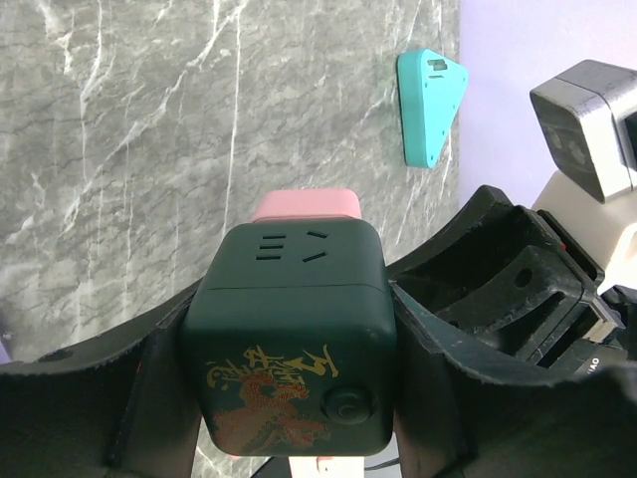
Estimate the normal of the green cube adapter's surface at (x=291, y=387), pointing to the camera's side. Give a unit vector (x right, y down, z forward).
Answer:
(-0.05, 0.40, -0.92)
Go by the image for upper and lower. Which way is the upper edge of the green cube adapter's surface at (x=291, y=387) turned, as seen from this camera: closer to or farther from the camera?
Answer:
closer to the camera
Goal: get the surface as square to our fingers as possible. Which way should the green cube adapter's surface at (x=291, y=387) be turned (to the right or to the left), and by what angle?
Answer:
turn it to the right by 3°
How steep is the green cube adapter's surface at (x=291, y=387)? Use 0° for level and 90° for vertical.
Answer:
51°
